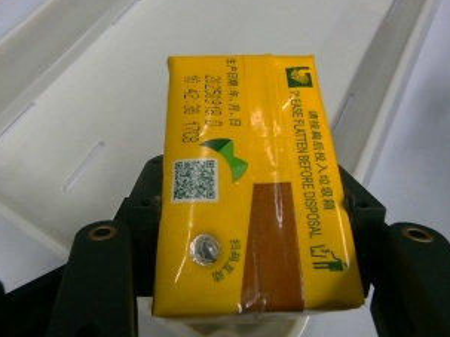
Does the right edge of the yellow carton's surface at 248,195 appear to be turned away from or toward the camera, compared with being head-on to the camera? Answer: Away from the camera.
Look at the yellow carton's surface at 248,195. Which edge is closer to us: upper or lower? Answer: The lower edge.
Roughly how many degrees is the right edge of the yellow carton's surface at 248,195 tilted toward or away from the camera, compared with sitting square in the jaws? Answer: Away from the camera by 2°.
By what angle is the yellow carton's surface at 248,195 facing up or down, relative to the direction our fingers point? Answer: Up by 42°.
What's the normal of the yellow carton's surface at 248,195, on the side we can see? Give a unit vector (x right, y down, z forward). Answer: (0.07, -0.38, -0.92)
